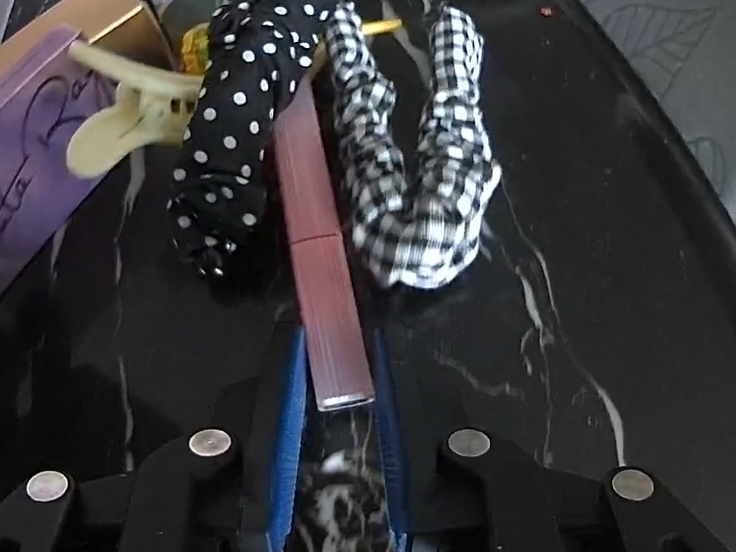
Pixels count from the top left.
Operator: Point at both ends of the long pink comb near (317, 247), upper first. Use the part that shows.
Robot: (286, 87) and (349, 407)
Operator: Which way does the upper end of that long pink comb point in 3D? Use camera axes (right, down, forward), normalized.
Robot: (-0.22, -0.92, 0.31)
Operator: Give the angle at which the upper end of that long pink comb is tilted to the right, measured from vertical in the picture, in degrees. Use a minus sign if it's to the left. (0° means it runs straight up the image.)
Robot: -11
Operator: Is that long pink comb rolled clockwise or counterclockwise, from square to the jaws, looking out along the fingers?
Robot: CCW.
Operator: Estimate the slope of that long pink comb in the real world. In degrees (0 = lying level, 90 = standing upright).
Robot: 8°.
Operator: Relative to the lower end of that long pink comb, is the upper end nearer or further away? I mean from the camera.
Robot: Further away.
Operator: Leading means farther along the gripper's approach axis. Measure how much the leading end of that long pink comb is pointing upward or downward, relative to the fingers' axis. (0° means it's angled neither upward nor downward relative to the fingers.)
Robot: Up by 47°.
